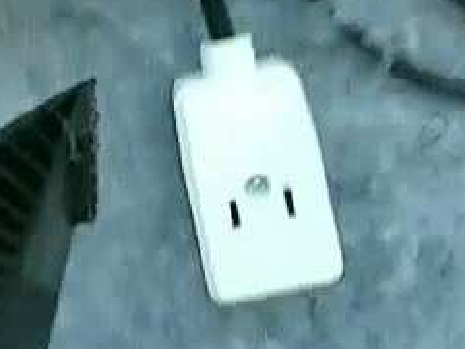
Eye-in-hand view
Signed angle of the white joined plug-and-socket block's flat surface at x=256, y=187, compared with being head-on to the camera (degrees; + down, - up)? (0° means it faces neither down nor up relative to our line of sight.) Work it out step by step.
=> Normal (right, down, forward): (0.11, 0.21, -0.97)
Result: 13
